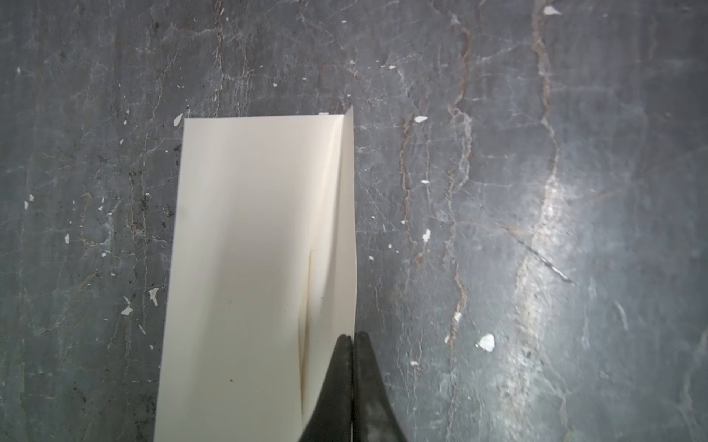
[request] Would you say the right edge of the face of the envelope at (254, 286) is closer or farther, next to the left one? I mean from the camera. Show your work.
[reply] Normal (right, down, forward): x=-0.21, y=-0.03, z=-0.98
Result: closer
